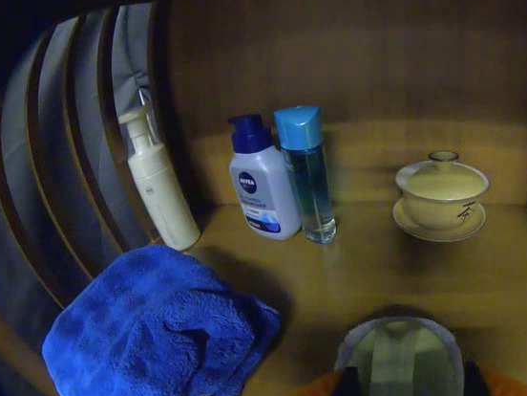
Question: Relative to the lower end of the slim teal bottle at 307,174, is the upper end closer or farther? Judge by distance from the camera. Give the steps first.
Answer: Ends: upper 299,106; lower 321,243
Axis, lower to upper (right, down, forward): [-0.23, -0.85, -0.46]
Result: closer

